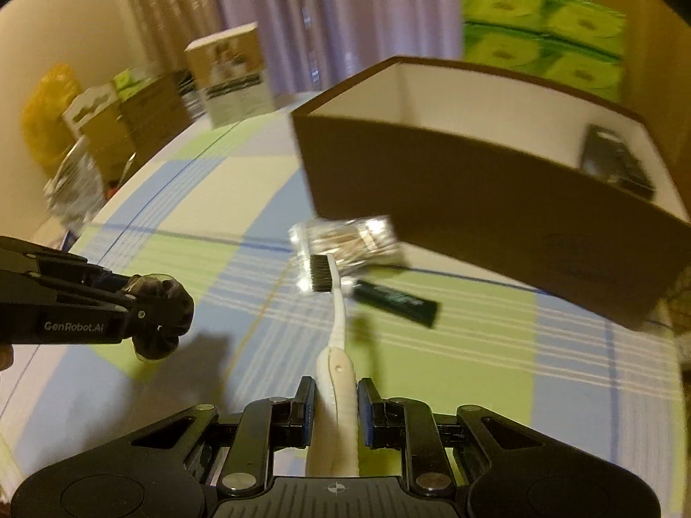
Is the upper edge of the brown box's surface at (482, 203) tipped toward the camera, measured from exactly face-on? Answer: yep
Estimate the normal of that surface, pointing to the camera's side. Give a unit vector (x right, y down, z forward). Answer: x=-0.49, y=0.69, z=-0.53
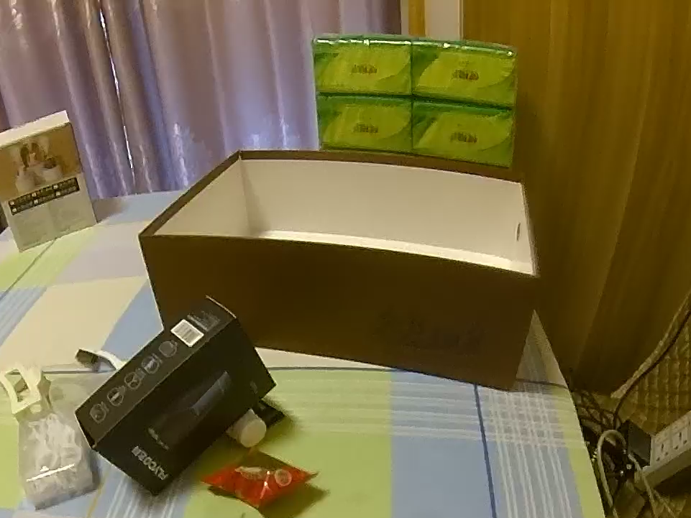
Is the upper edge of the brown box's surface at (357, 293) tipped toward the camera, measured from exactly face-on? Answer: yep
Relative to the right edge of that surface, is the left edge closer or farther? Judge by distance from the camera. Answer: farther
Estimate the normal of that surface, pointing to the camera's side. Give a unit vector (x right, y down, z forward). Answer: x=-0.23, y=0.48, z=-0.84
